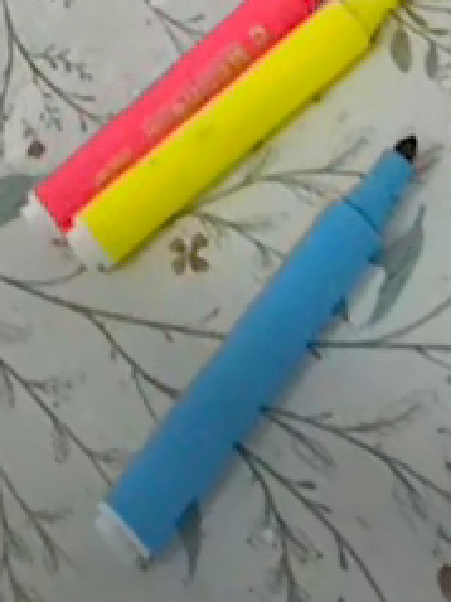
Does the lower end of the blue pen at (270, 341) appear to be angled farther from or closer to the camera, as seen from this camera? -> closer
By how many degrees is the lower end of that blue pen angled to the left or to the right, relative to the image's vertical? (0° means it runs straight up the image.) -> 37° left
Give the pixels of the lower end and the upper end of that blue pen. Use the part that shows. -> (119, 542) and (417, 144)
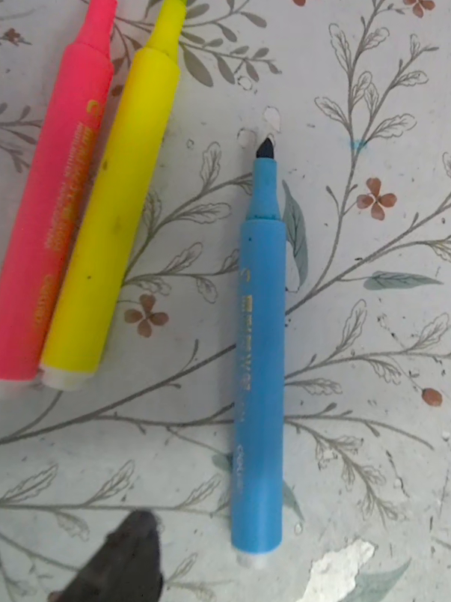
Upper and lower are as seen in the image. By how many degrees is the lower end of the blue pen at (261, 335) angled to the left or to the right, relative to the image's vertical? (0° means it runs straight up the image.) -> 2° left
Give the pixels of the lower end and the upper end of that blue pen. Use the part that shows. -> (254, 558) and (266, 138)
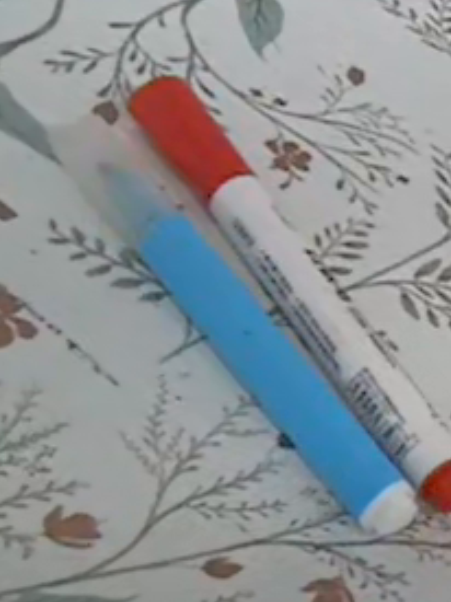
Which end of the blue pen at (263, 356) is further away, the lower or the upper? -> upper
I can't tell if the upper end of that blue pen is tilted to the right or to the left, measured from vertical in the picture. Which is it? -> left
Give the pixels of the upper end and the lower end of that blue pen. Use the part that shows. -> (104, 167) and (406, 527)
